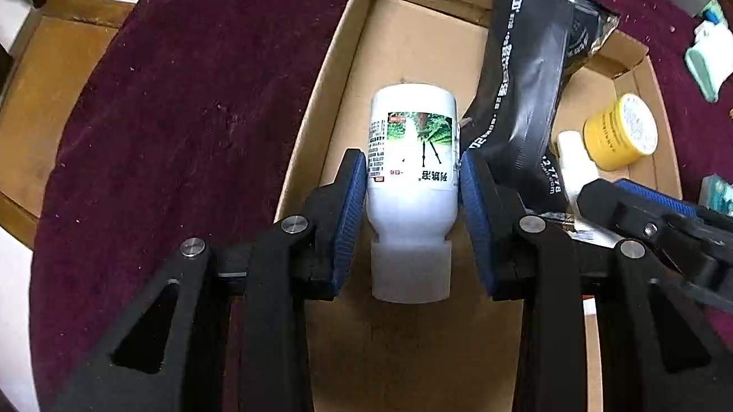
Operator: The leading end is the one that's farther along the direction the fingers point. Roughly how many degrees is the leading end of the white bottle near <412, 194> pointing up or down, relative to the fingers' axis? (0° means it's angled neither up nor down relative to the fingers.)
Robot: up by 57°
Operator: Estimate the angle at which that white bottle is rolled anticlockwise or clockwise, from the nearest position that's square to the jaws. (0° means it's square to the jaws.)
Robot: anticlockwise by 2°
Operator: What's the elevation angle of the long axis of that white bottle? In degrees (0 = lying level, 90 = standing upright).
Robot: 13°
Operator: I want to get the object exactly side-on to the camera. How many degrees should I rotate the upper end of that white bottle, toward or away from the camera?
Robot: turn it away from the camera by 2°
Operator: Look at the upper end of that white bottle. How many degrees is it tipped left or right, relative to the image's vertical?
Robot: left by 1°
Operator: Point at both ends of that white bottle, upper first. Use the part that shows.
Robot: <410, 83> and <415, 303>
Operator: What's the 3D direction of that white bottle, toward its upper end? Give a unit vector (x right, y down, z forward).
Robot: x=-0.01, y=-1.00, z=-0.07
